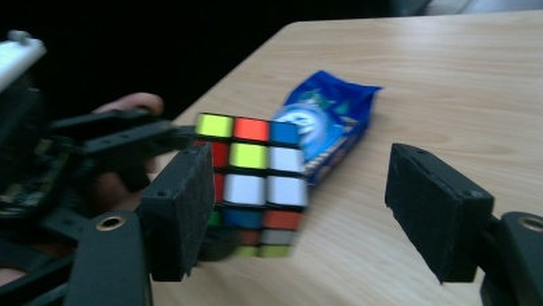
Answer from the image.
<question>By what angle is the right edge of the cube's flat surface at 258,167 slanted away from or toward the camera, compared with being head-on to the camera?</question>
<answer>Away by 6°.</answer>
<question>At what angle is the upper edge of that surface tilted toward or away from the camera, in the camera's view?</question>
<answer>Away by 33°.</answer>
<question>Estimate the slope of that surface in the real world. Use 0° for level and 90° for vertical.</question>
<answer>31°.</answer>
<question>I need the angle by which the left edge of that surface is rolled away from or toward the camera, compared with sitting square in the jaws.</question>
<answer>Toward by 7°.</answer>
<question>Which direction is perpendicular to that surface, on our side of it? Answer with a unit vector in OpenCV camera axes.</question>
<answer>[0.12, -0.58, -0.80]</answer>
